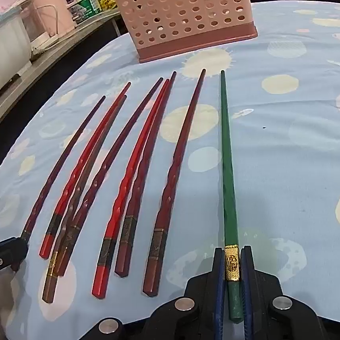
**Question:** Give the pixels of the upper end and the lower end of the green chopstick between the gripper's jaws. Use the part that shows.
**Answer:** column 223, row 70 and column 235, row 323

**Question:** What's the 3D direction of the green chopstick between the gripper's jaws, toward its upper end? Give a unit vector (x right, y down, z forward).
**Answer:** (0.11, -0.74, 0.66)

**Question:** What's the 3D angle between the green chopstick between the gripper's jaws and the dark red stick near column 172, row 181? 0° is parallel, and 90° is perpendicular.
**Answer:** 6 degrees

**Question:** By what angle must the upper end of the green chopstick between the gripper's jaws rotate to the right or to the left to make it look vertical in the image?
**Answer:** turn it 3 degrees to the right

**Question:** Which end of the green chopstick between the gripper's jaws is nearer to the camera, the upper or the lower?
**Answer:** the lower end

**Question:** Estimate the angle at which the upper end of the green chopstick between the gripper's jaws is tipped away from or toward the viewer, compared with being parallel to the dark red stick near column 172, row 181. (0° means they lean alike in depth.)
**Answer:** 2 degrees away from the viewer

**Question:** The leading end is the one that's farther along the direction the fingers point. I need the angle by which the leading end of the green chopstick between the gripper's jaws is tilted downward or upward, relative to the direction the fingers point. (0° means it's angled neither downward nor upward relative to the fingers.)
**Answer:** 39 degrees upward

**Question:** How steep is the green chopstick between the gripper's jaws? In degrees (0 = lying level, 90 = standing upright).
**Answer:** 2 degrees

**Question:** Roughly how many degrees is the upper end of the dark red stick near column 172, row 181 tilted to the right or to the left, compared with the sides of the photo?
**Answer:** 14 degrees to the right

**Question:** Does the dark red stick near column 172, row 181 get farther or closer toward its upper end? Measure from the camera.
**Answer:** farther

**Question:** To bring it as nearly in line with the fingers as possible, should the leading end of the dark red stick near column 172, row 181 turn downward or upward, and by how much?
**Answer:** turn it 41 degrees downward

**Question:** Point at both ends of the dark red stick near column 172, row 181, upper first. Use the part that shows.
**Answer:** column 204, row 69 and column 149, row 296

